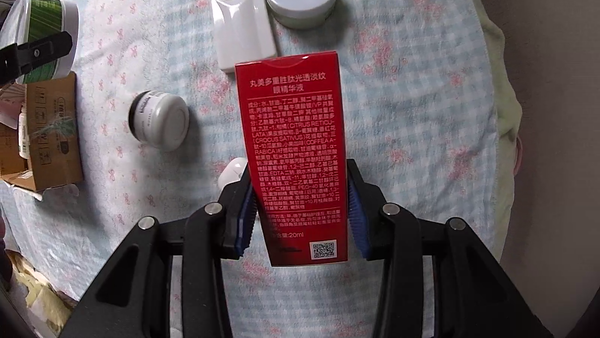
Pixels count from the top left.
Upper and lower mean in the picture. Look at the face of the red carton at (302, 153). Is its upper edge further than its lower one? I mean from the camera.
nope
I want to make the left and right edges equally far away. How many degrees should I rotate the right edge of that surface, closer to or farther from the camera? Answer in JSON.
{"turn": "farther", "degrees": 1}
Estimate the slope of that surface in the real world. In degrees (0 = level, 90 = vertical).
9 deg
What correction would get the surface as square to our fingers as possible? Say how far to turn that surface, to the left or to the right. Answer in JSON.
{"turn": "right", "degrees": 2}
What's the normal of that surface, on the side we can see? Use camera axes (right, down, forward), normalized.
x=-0.03, y=0.36, z=-0.93
